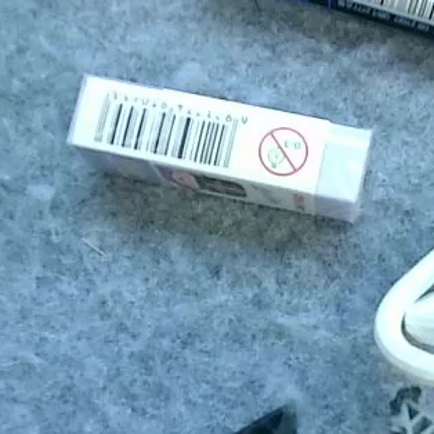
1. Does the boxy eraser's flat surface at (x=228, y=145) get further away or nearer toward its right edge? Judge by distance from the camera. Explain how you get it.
Normal (right, down, forward): x=-0.17, y=-0.23, z=-0.96
Result: nearer
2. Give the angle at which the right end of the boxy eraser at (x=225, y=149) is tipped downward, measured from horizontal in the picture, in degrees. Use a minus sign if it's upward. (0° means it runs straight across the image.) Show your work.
Ends: right (x=366, y=179); left (x=69, y=115)
Result: 12
